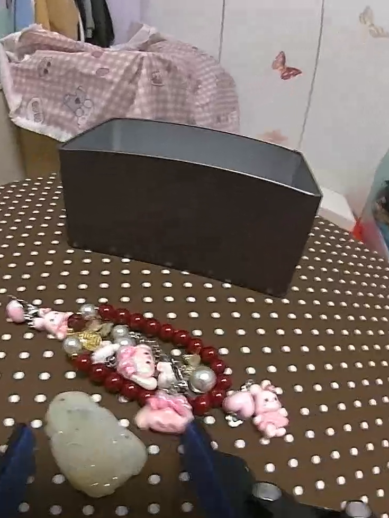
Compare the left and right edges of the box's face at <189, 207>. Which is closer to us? right
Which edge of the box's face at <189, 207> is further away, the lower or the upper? lower
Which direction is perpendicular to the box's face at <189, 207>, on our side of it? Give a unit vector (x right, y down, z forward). (-0.16, 0.56, -0.81)
